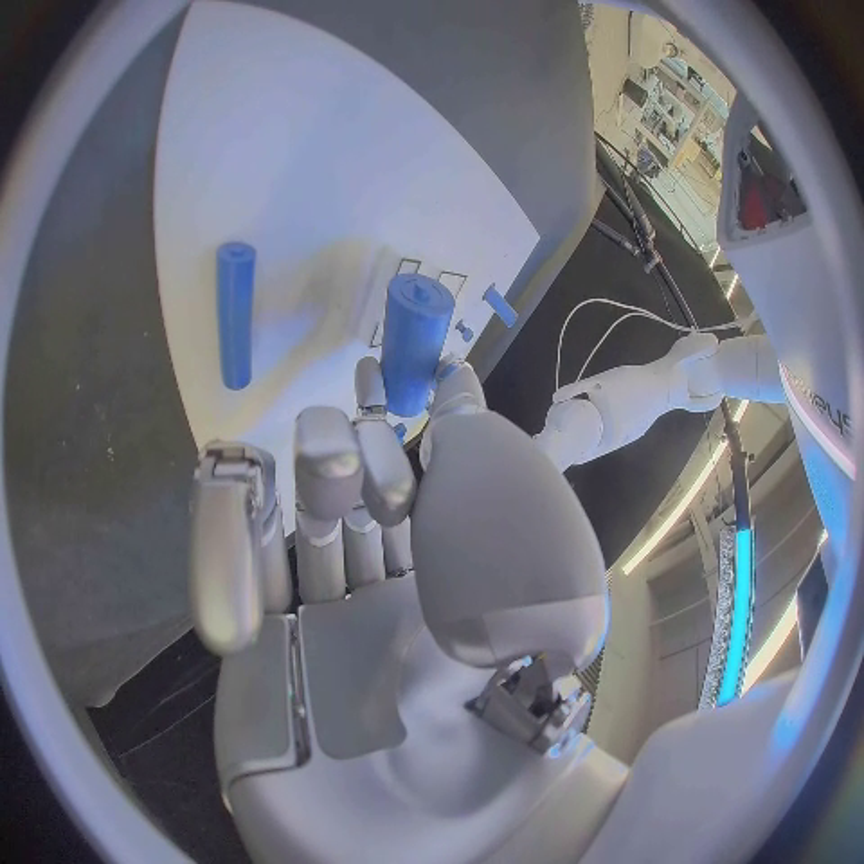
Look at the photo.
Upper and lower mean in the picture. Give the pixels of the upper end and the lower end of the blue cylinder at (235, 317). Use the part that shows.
(237, 243) and (238, 389)

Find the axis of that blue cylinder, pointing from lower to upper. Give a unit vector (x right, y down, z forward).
(0.47, -0.61, -0.64)

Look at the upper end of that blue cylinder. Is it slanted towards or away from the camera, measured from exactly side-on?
Towards.

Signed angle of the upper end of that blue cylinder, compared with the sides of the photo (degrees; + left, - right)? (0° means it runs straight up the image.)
0

